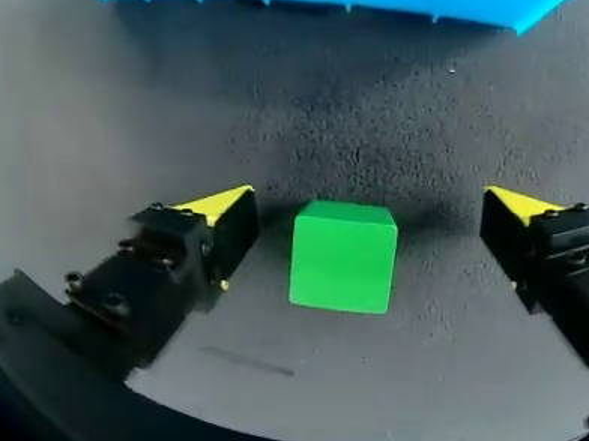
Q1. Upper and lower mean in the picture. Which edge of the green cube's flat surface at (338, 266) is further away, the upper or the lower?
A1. Lower

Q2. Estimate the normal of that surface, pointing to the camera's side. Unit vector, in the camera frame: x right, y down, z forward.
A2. (-0.19, 0.24, -0.95)

